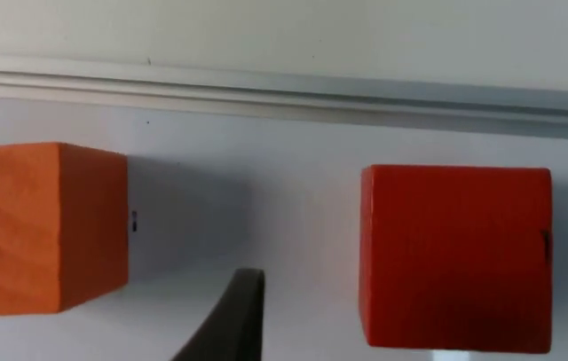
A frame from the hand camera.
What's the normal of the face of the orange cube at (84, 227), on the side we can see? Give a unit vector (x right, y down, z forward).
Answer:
[0.99, -0.03, -0.11]
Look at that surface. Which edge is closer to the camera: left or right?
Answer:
the left edge
